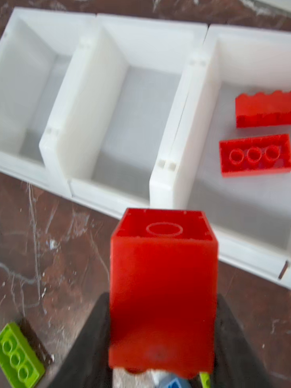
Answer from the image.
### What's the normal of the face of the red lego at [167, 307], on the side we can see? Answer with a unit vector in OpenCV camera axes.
(-0.11, 0.18, -0.98)

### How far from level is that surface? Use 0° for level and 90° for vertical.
21°

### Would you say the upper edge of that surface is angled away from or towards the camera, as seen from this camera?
towards

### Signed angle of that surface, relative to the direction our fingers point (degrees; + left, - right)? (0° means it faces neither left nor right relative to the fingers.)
5

